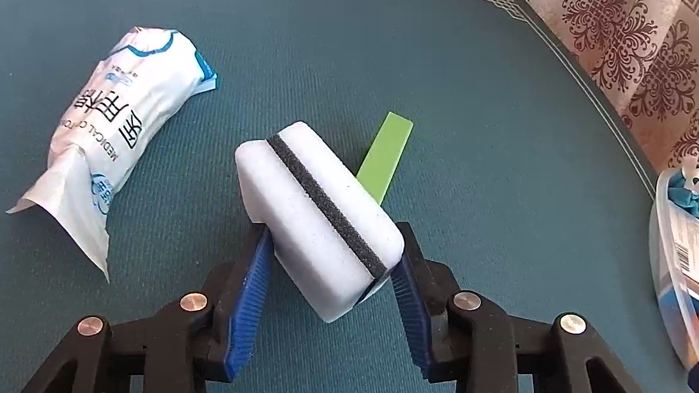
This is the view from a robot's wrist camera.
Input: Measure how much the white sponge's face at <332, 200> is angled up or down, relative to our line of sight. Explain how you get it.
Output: Normal (right, down, forward): x=0.06, y=-0.43, z=-0.90
Result: up by 25°
